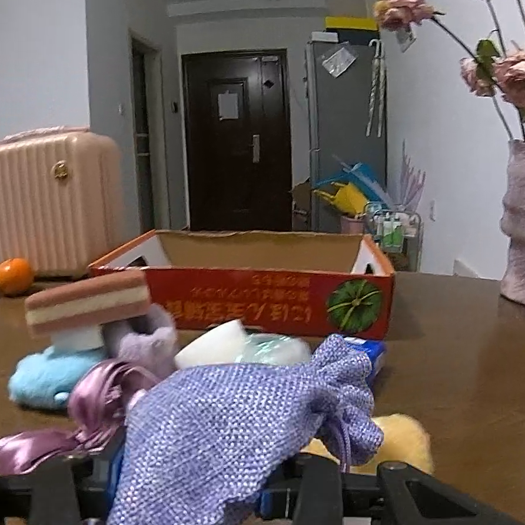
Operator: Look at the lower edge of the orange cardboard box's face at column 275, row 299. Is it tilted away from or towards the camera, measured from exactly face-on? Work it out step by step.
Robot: Normal (right, down, forward): (-0.08, 0.28, -0.96)
Result: Away from the camera
